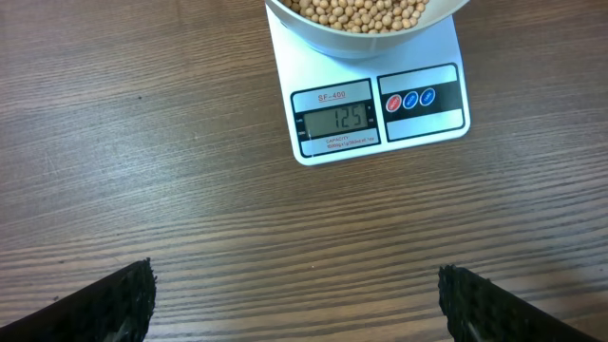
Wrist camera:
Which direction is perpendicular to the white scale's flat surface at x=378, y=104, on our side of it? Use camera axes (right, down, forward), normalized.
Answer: (-0.01, 0.05, -1.00)
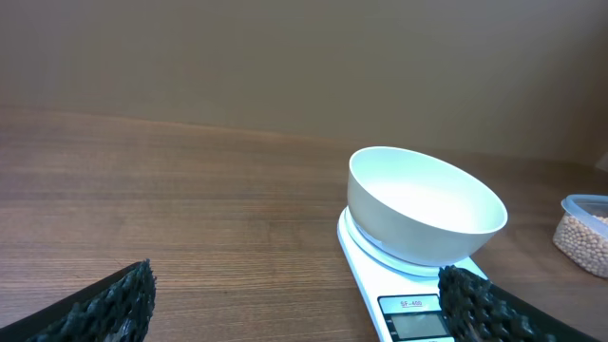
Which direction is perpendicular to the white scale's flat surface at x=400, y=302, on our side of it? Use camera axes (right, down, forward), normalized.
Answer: (0.16, -0.82, -0.55)
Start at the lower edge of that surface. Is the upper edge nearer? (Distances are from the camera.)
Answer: no
